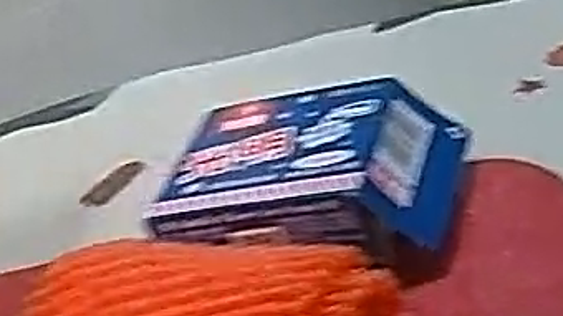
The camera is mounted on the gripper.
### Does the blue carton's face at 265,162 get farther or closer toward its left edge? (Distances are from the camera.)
farther

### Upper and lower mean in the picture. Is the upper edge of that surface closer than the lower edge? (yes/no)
no

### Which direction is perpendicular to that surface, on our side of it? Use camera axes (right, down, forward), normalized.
(-0.34, -0.82, -0.46)

